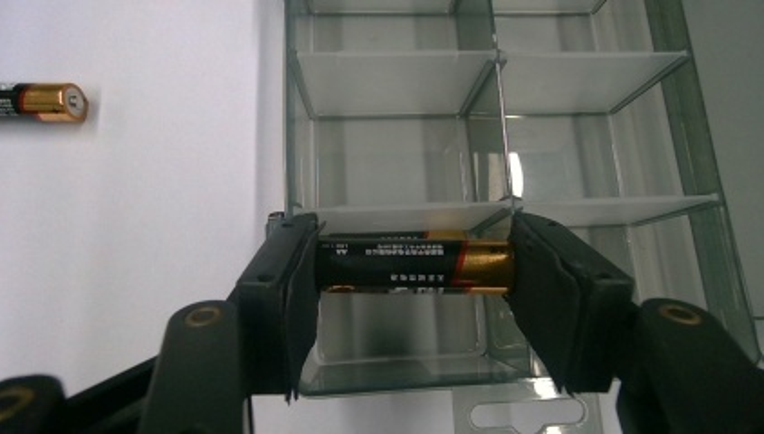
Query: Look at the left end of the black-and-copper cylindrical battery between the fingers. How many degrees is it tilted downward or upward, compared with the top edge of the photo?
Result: upward by 2°
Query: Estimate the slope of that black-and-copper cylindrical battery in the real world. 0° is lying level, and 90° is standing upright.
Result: 3°
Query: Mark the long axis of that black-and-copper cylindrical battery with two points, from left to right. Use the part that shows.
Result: 316,262 and 513,269
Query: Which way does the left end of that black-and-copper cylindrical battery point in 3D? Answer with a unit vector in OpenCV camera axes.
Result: [-1.00, -0.03, 0.01]
